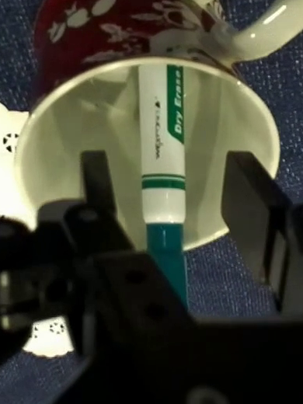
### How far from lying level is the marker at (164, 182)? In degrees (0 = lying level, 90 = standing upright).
42 degrees.

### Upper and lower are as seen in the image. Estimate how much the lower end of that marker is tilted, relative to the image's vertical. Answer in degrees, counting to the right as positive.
2

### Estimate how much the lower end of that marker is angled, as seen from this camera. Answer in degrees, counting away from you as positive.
0

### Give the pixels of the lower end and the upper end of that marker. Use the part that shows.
(168, 306) and (160, 64)

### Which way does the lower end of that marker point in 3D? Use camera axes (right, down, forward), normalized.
[0.02, 1.00, 0.04]

